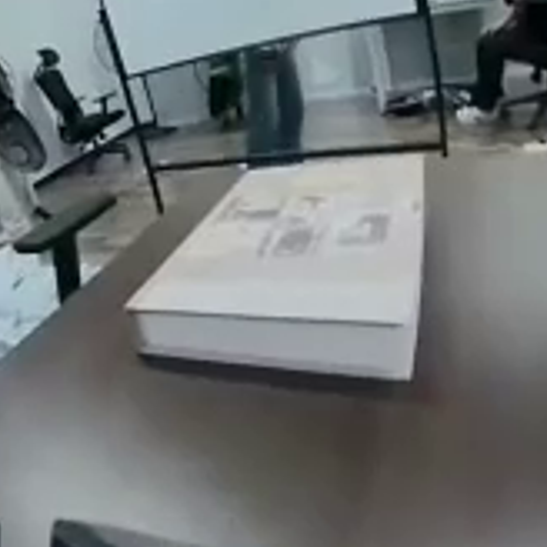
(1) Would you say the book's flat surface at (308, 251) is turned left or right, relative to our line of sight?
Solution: Left.
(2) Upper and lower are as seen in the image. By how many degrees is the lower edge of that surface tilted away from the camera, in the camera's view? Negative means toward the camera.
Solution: -64
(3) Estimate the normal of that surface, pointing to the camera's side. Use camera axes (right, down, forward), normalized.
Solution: (-0.13, -0.87, -0.47)
